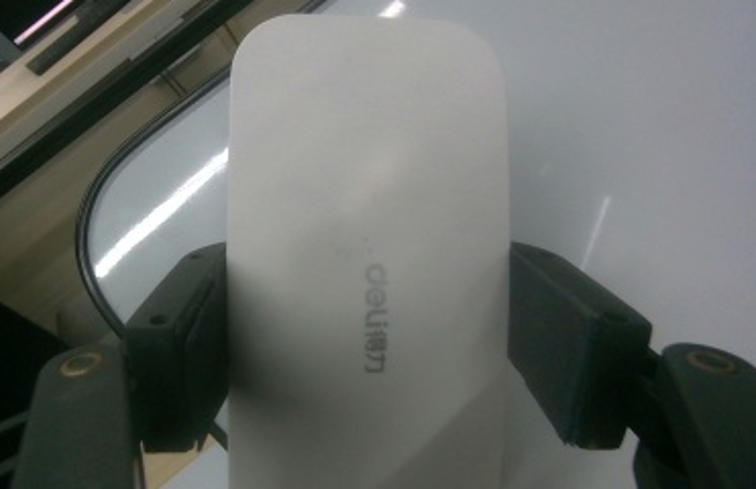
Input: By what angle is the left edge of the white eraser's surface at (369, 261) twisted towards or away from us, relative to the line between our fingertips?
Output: 2 deg towards us.
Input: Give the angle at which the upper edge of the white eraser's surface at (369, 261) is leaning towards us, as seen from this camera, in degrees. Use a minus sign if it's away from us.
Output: -1
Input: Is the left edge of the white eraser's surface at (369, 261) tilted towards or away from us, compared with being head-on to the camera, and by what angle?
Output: 8 deg towards us.
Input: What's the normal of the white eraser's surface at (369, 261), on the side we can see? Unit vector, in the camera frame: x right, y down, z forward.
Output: (0.15, -0.05, -0.99)
